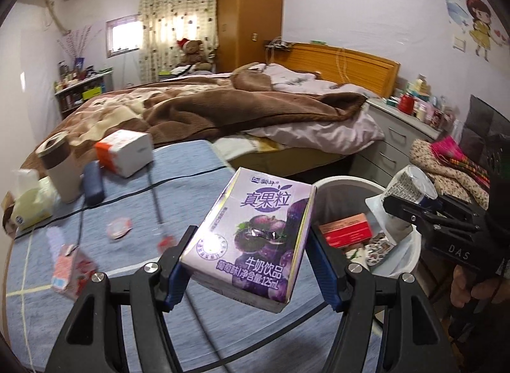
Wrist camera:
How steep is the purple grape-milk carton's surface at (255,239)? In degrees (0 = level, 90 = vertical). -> 9 degrees
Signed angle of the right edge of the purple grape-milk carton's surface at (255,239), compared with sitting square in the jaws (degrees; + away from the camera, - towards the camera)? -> -5
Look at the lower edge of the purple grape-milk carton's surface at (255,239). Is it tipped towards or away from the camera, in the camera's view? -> towards the camera
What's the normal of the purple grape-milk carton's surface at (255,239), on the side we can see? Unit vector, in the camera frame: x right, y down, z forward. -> [-0.06, -0.69, -0.72]
